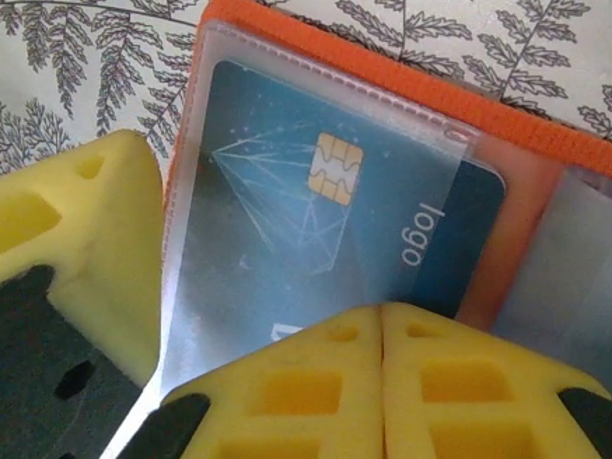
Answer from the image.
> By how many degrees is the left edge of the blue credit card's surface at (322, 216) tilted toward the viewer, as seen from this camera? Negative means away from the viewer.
-30
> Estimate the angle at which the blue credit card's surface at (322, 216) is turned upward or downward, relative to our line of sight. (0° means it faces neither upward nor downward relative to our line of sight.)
Downward by 23°.
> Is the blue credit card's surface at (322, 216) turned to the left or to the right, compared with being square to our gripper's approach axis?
To the left.
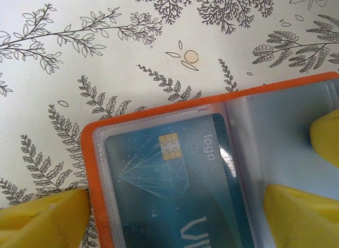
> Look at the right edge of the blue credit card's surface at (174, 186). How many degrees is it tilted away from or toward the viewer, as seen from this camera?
Away from the viewer by 6°.
